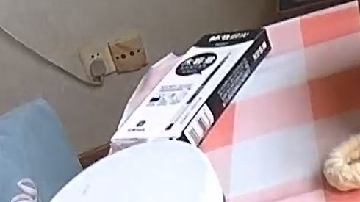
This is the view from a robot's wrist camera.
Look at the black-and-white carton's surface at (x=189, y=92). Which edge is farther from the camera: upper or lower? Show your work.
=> Normal (right, down, forward): [-0.35, -0.83, -0.44]
Result: the upper edge
